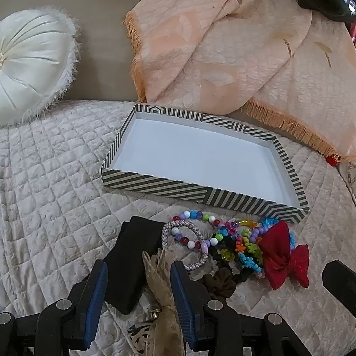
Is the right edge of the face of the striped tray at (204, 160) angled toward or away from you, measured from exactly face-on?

Away.

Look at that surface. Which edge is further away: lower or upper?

Upper.

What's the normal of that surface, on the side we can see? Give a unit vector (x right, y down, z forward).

[0.17, -0.71, -0.68]

